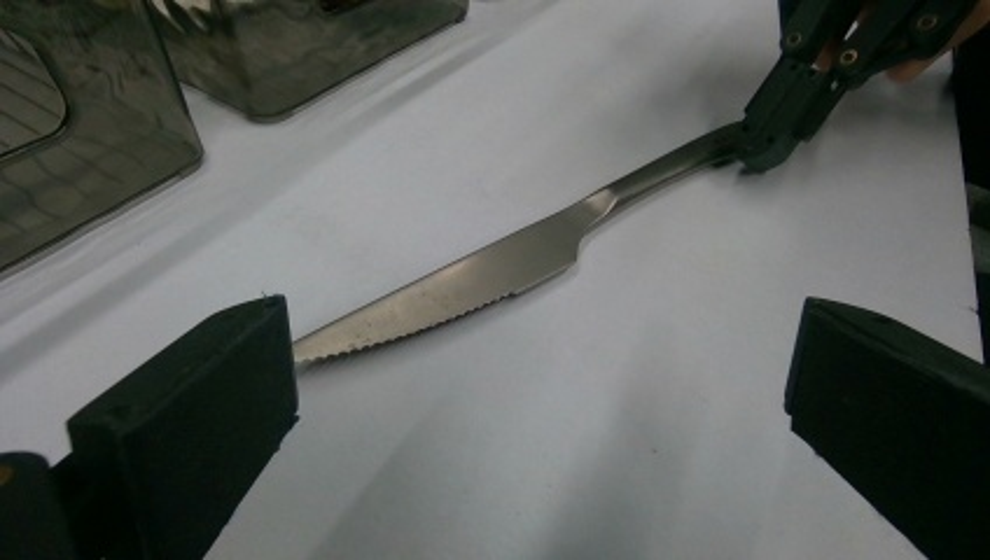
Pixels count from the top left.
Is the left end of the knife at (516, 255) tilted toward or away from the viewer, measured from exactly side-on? Toward.
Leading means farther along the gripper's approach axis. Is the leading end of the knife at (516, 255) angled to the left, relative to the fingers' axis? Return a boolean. False
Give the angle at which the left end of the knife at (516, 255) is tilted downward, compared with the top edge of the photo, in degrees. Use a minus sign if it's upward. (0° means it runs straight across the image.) 29
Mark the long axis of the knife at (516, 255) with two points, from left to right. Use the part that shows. (302, 373) and (743, 130)
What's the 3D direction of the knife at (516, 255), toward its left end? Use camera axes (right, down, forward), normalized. x=-0.78, y=0.44, z=-0.44
